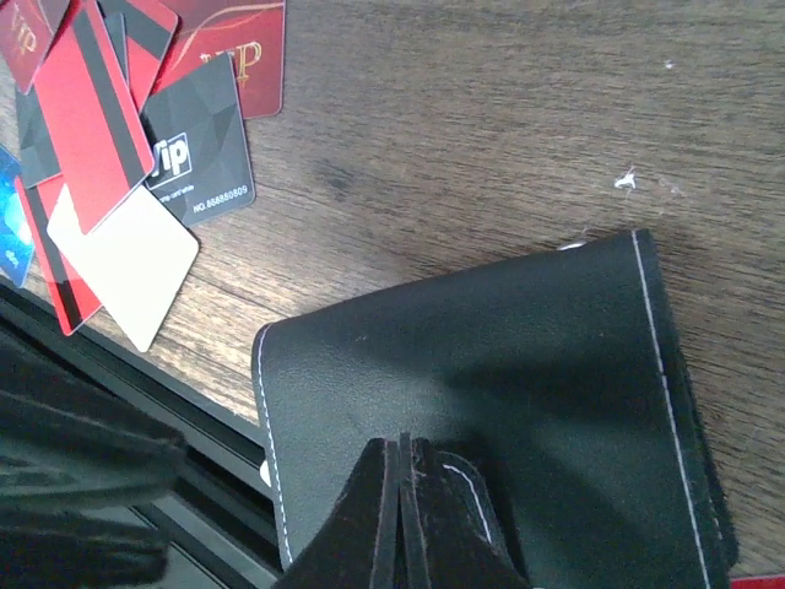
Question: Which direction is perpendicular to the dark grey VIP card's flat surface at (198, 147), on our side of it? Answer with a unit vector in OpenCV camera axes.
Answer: [-0.45, 0.04, -0.89]

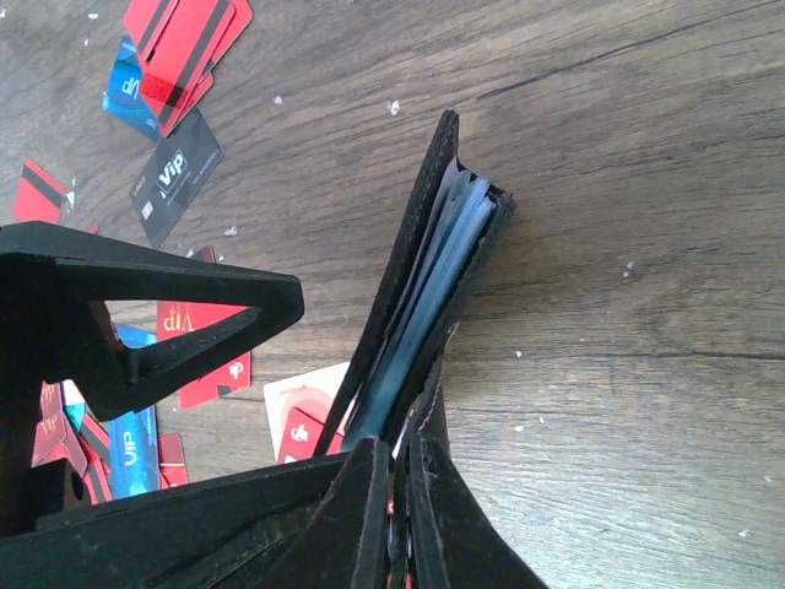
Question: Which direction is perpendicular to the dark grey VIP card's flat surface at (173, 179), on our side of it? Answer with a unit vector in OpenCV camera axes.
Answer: [-0.53, -0.04, -0.85]

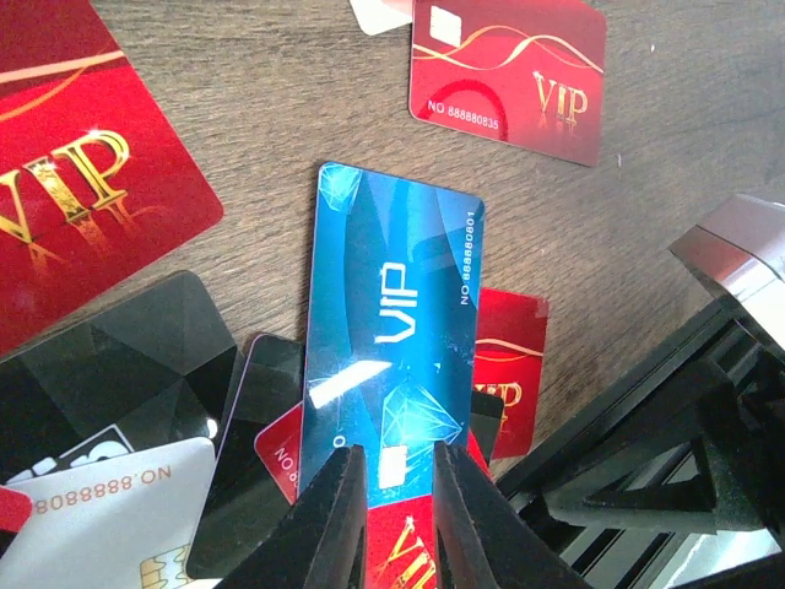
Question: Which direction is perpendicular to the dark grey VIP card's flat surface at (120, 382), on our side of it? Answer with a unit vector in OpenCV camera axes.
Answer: [0.57, 0.06, -0.82]

